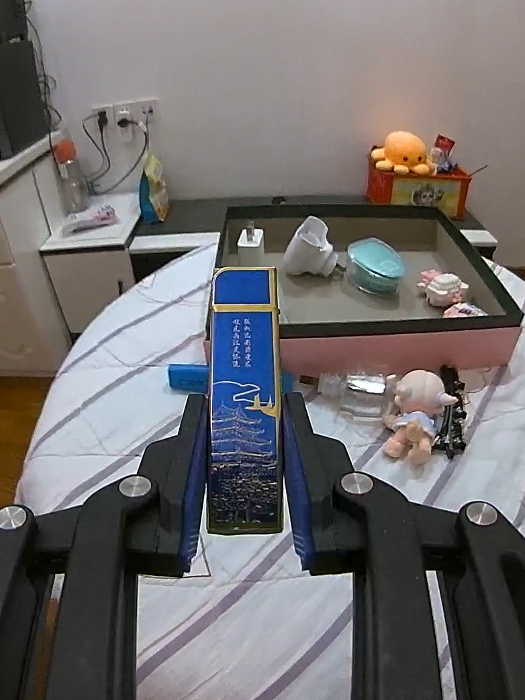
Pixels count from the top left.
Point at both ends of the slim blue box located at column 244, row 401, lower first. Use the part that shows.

column 244, row 533 and column 244, row 267

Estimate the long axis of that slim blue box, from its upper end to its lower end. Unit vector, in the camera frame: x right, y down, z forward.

(0.02, 0.95, -0.30)

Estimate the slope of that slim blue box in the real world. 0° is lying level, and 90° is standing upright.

30 deg

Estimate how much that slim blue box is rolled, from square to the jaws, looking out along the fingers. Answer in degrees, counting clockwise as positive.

0

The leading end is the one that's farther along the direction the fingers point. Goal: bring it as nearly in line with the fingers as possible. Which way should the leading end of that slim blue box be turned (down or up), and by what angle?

turn it down by 50 deg

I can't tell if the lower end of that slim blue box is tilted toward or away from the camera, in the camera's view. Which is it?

toward the camera

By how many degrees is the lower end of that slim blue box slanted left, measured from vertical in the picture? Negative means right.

0

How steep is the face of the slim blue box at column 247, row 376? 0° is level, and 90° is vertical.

29 deg

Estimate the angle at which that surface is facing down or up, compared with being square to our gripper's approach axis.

up by 40 deg

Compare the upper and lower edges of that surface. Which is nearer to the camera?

the lower edge

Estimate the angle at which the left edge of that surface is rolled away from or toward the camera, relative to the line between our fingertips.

away from the camera by 3 deg

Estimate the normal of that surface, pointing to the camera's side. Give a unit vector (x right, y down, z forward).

(0.02, -0.31, -0.95)

